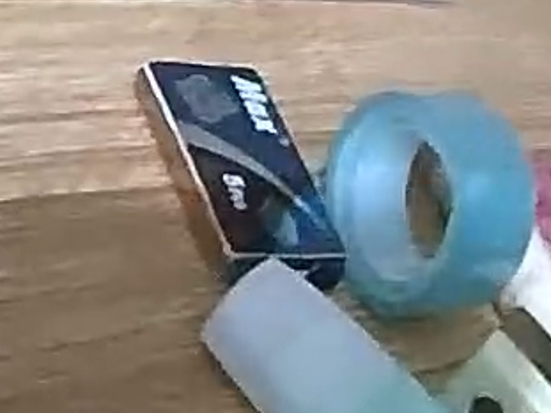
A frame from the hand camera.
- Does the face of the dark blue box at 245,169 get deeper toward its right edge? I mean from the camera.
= yes
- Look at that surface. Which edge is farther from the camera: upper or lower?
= upper
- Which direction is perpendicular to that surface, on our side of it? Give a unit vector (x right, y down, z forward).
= x=0.45, y=-0.65, z=-0.61
